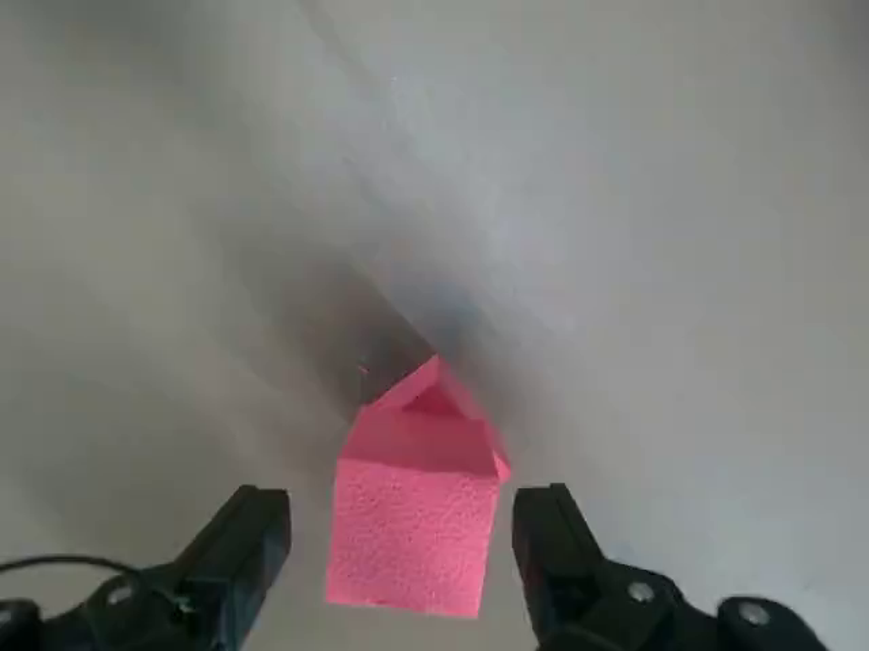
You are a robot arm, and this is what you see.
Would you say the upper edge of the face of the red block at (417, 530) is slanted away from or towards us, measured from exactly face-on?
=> towards us
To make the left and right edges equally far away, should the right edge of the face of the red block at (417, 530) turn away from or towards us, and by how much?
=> turn it away from us by 4 degrees
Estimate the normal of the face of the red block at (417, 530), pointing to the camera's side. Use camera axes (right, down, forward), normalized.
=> x=-0.03, y=0.15, z=-0.99
